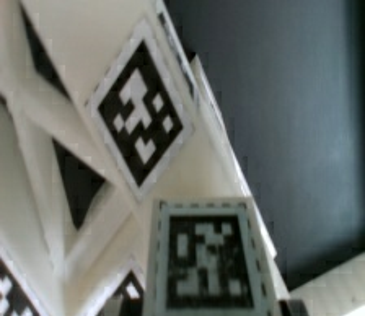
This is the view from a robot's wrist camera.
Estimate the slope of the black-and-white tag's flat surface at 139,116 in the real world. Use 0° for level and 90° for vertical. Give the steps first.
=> Normal (right, down, forward): (-0.04, 0.32, -0.95)
Up: (0.00, 0.35, -0.94)
Result: 3 degrees
